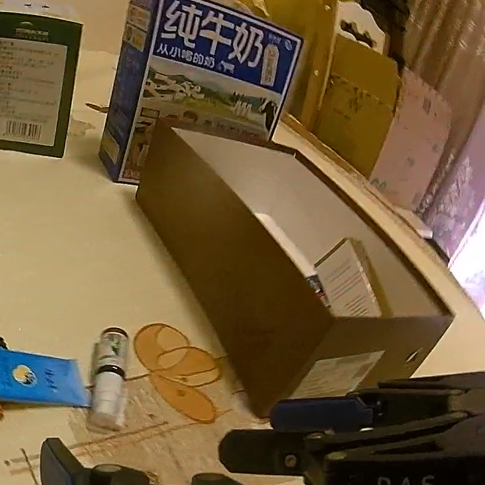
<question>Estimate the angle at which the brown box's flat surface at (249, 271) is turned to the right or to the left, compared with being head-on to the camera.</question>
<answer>50 degrees left</answer>
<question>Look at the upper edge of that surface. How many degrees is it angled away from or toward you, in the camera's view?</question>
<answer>1 degree away</answer>
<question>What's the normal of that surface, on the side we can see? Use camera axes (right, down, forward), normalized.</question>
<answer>[-0.77, -0.03, -0.64]</answer>
